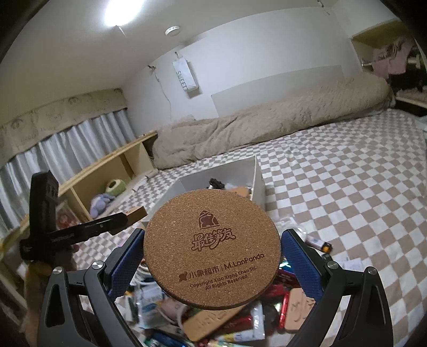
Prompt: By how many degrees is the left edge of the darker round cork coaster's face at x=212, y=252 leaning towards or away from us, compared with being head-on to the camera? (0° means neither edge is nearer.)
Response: Towards us by 3°.

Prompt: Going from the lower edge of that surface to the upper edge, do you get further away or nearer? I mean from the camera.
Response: Further away.

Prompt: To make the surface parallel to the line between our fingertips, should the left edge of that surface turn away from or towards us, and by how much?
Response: Turn it away from us by 4°.

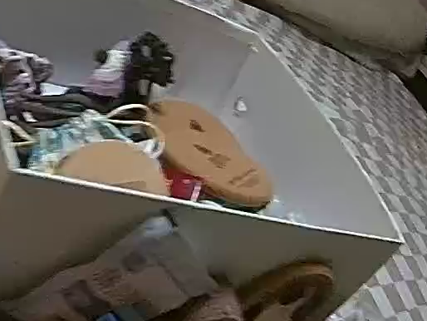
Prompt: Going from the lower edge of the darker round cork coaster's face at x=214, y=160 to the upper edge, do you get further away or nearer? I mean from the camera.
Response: Further away.

